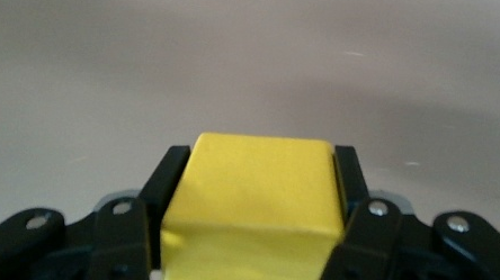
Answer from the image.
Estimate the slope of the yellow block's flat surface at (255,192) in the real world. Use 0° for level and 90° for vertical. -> 89 degrees
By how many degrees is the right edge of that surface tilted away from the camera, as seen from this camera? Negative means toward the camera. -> -1
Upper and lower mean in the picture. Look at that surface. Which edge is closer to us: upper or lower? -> lower
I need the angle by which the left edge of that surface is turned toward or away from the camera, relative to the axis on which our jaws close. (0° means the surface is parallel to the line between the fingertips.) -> toward by 2 degrees
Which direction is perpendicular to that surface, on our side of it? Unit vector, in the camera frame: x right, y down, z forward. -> (-0.01, -0.86, -0.51)
